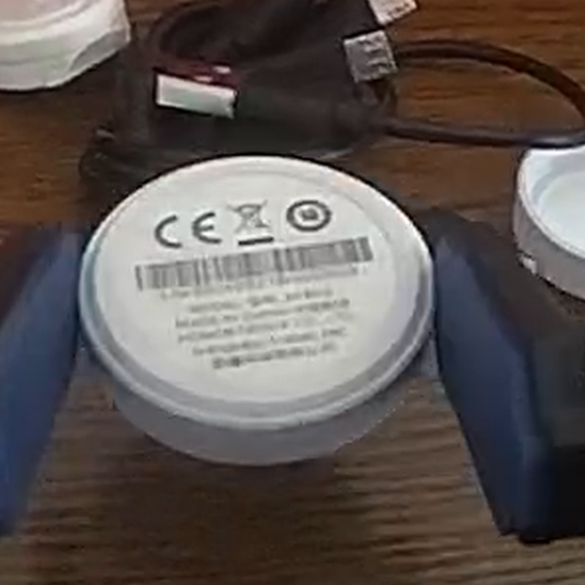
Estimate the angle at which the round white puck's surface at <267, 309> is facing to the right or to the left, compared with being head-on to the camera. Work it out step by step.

Normal (right, down, forward): [-0.01, -0.61, -0.79]
Result: to the left by 1°

